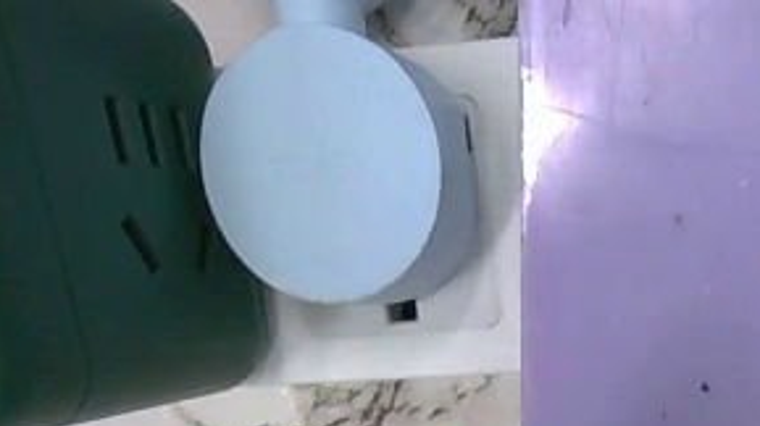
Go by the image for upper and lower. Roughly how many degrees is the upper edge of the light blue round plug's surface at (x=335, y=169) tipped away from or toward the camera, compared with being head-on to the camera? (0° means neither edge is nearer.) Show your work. Normal (right, down, forward): (-0.45, -0.05, -0.89)
Result: away by 5°
